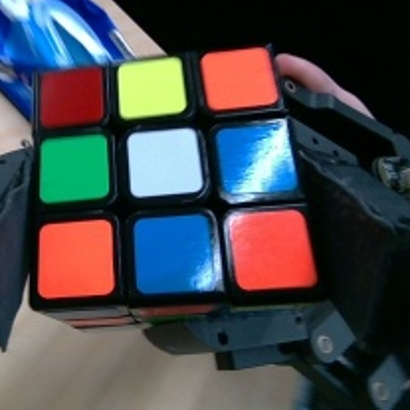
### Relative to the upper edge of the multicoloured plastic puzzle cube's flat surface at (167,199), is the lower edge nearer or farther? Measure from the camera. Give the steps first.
Normal (right, down, forward): (0.05, -0.29, -0.96)
Result: Nearer

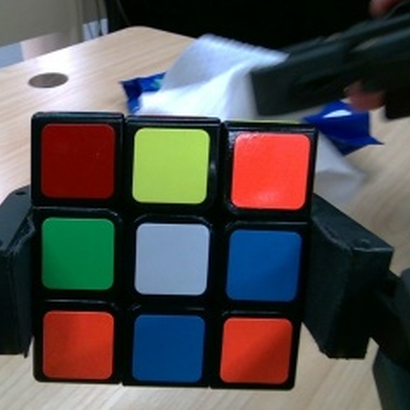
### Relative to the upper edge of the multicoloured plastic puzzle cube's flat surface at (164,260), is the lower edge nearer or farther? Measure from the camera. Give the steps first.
Normal (right, down, forward): (0.18, 0.13, -0.97)
Result: Farther

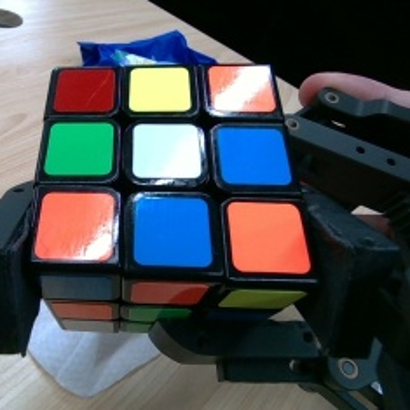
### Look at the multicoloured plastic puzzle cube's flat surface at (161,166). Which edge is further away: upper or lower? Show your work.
Normal (right, down, forward): (0.17, -0.44, -0.88)
Result: The upper edge

